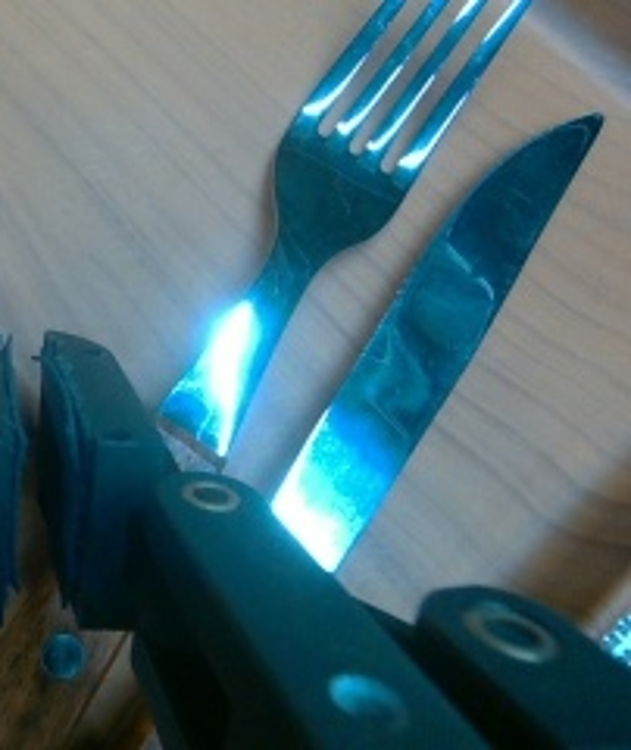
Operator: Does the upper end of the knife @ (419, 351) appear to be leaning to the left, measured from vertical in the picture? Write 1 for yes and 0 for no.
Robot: 0
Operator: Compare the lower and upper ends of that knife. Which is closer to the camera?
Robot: lower
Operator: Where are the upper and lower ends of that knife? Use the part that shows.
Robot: (571, 109) and (296, 550)
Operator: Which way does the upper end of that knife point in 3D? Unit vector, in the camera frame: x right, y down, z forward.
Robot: (0.45, -0.76, 0.48)
